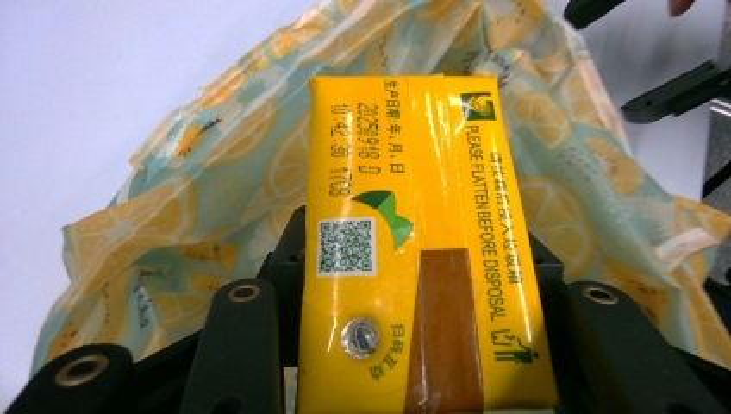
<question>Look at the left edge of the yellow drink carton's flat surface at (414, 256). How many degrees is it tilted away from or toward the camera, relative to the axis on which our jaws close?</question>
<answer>toward by 2°</answer>
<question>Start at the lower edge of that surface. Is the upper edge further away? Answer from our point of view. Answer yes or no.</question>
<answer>yes</answer>
